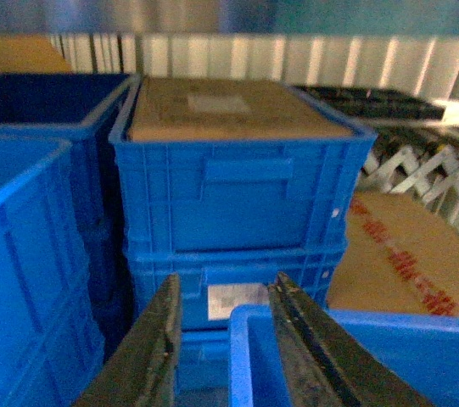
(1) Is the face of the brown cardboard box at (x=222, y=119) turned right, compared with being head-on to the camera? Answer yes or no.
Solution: Yes.
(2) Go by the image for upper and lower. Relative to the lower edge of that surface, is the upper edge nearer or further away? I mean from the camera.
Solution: Further away.
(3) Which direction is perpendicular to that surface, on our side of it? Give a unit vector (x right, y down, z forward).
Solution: (0.09, -0.89, -0.45)
